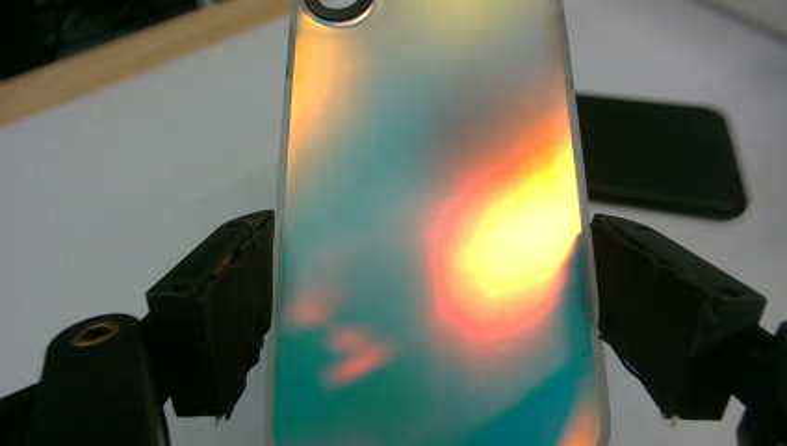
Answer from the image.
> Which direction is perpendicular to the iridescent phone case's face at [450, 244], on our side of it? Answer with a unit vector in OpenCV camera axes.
[0.01, -0.17, -0.98]
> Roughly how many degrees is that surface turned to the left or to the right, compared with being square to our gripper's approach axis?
0 deg.
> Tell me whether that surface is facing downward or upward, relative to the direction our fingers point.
Up.
